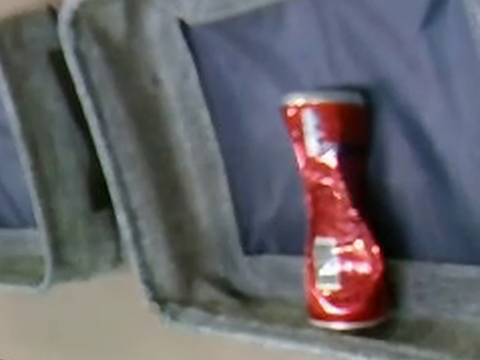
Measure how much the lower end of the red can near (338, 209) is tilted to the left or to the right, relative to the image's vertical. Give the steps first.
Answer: Ends: lower (344, 328); upper (323, 91)
Result: To the right by 5 deg.
